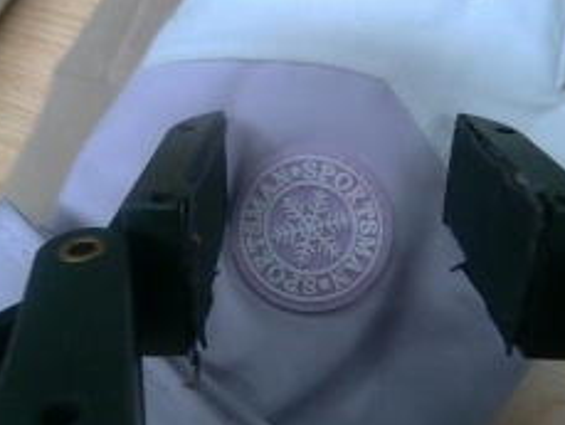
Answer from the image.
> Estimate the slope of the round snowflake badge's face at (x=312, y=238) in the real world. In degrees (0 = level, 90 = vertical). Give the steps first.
Normal (right, down, forward): x=-0.05, y=-0.04, z=-1.00
Up: x=-0.10, y=-0.30, z=-0.95
Result: 16°.
